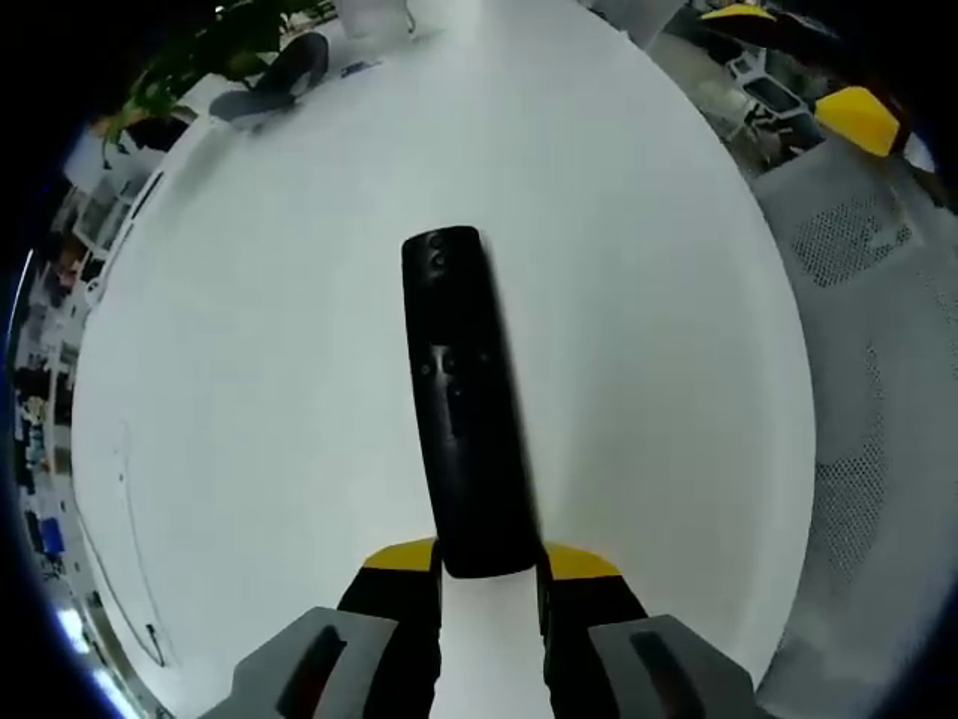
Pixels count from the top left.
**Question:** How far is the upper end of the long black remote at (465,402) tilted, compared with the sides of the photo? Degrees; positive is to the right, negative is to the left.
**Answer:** -6

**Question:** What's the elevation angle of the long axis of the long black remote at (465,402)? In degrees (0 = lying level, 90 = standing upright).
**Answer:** 0°

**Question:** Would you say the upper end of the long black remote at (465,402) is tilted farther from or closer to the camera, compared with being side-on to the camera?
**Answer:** farther from the camera

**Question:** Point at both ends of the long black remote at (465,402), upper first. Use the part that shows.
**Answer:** (450,227) and (488,577)

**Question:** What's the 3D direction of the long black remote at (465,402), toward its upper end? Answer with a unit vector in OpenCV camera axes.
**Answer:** [-0.11, -0.96, 0.25]

